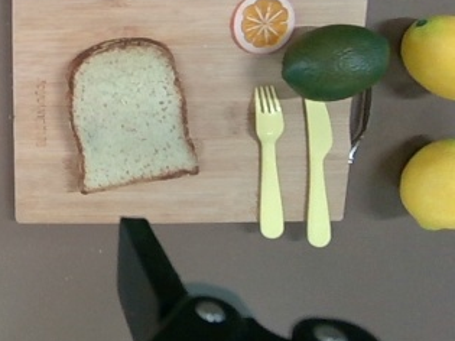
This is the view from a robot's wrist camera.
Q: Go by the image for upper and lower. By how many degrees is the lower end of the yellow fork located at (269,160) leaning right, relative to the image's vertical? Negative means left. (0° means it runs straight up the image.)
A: 1
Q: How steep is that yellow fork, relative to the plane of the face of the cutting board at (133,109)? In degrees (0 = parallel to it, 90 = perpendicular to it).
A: 3°
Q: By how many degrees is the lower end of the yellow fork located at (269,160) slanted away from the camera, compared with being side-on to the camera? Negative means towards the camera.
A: 29
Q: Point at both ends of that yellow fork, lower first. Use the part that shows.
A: (271,238) and (267,86)
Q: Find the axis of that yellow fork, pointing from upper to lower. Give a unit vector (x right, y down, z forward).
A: (0.00, 0.87, 0.49)
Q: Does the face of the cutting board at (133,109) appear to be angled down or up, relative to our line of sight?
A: down
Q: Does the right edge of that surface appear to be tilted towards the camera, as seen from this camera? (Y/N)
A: N
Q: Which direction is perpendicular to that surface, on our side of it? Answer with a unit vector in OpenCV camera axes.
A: (0.32, 0.42, -0.85)
